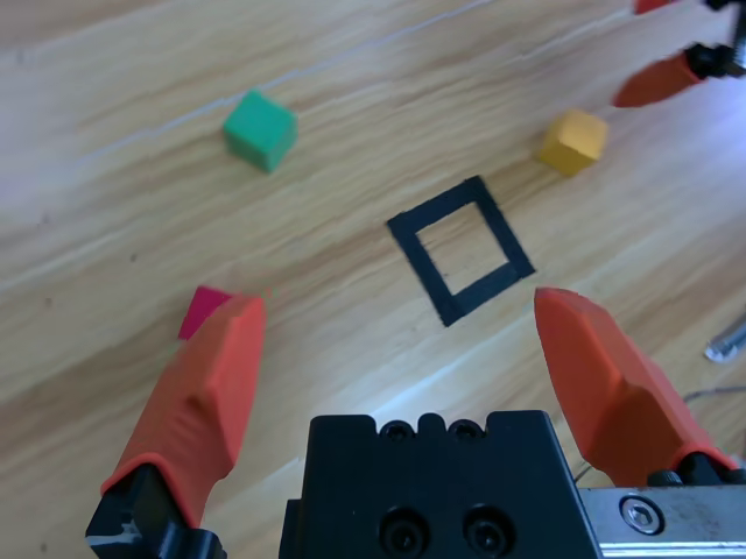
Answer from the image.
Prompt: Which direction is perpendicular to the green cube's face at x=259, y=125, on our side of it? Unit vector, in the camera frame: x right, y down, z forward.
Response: (0.18, -0.17, -0.97)

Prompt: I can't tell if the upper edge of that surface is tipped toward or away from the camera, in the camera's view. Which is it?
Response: away from the camera

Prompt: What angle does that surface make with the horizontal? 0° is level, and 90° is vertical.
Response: 1 degree

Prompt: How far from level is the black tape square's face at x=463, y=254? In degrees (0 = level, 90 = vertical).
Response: 0 degrees

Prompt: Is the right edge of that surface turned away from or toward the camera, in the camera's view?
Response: away from the camera

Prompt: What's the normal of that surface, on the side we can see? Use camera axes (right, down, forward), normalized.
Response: (0.19, -0.18, -0.97)

